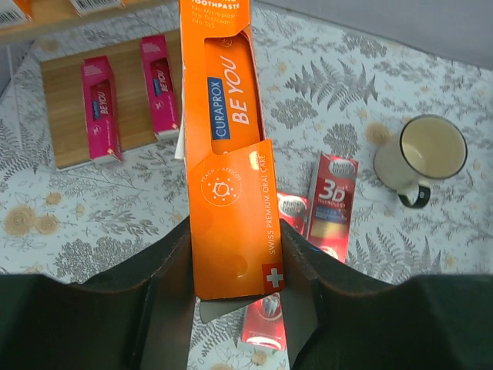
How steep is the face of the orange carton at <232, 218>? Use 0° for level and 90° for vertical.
3 degrees
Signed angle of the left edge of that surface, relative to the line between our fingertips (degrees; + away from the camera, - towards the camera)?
-3
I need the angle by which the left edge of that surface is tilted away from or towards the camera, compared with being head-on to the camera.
towards the camera by 1 degree
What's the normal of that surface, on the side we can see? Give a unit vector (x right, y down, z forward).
[0.07, -0.22, -0.97]
